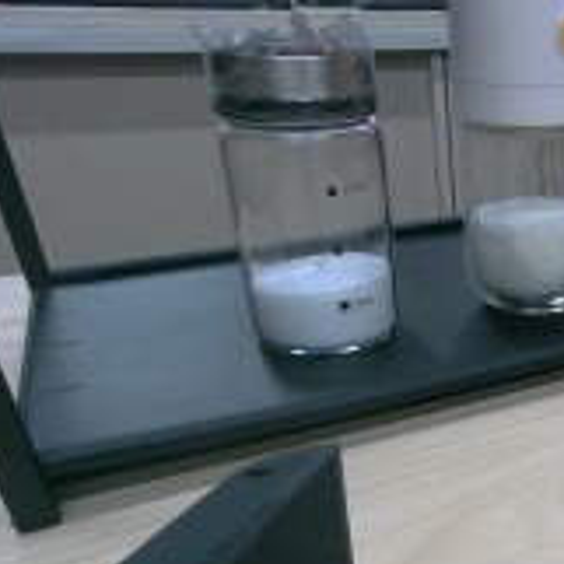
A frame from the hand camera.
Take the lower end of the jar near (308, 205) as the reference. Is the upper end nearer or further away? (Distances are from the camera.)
nearer
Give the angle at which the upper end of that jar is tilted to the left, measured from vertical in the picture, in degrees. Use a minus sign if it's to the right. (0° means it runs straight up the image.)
9
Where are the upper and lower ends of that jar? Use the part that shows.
(283, 39) and (331, 353)
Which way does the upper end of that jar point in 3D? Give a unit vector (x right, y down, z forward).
x=-0.13, y=-0.95, z=-0.27
